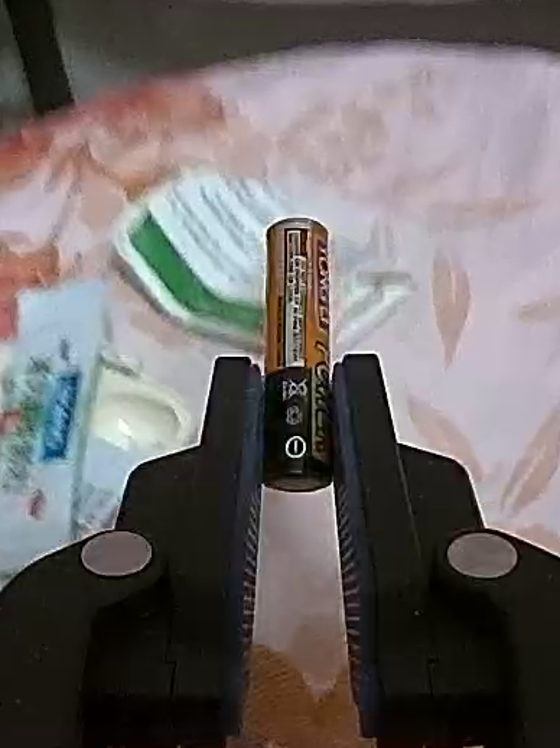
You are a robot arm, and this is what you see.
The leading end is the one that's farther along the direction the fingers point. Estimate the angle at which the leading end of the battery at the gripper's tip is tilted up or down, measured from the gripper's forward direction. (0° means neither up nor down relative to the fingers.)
23 degrees up
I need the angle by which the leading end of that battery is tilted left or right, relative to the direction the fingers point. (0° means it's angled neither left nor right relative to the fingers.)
0 degrees
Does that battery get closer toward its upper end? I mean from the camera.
No
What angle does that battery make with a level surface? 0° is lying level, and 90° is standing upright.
6 degrees
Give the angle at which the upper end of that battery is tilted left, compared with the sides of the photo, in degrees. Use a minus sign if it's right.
0
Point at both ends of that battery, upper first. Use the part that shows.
[294, 218] and [296, 490]
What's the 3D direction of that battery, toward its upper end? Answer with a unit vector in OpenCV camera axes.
(0.01, -0.79, 0.61)
